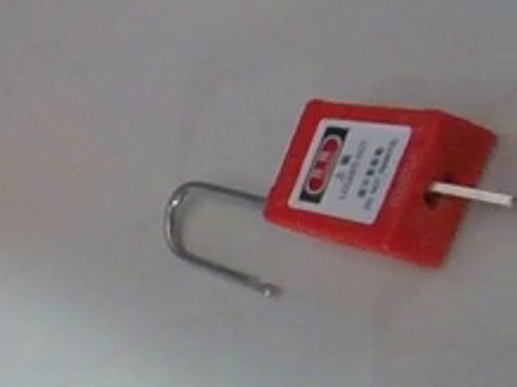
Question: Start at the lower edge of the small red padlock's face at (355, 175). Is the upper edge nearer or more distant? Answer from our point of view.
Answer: more distant

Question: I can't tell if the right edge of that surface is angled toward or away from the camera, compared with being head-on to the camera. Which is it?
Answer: toward

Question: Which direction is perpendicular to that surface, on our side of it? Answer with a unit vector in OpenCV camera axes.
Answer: (-0.69, -0.27, -0.68)

